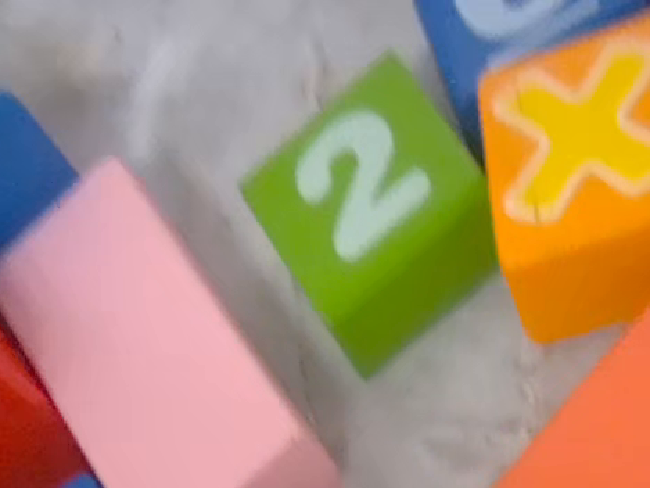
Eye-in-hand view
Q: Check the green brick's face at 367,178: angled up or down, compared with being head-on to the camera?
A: Up.
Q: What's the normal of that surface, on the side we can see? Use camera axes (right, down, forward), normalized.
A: [-0.41, -0.55, -0.73]
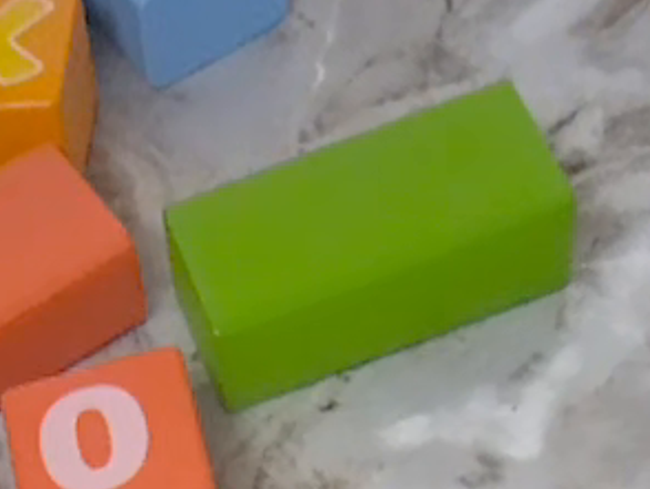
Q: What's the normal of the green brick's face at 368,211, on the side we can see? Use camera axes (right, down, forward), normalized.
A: [-0.06, -0.77, -0.64]
